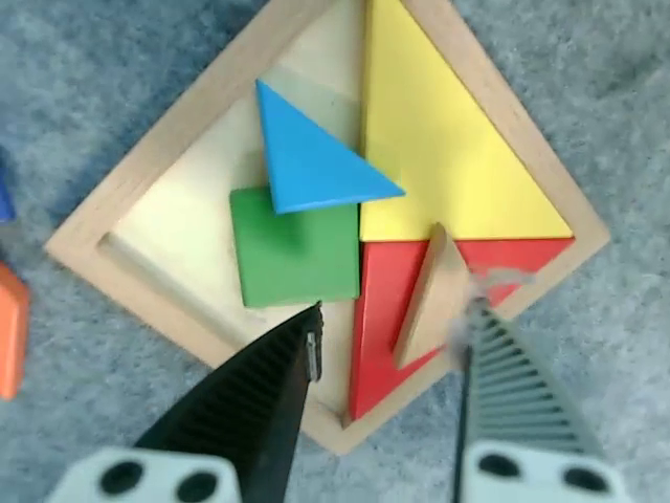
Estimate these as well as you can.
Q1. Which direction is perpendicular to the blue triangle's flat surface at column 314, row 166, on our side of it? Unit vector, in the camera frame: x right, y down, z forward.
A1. [0.21, 0.02, -0.98]

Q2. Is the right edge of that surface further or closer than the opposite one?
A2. Further

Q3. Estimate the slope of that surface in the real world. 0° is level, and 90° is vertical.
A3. 20°

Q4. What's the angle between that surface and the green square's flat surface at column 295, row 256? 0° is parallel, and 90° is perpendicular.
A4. 20°

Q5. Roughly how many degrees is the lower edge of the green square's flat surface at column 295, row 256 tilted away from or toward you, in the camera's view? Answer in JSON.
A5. {"direction": "away", "degrees": 22}

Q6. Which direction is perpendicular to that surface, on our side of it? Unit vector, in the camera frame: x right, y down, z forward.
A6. [0.16, 0.37, -0.92]

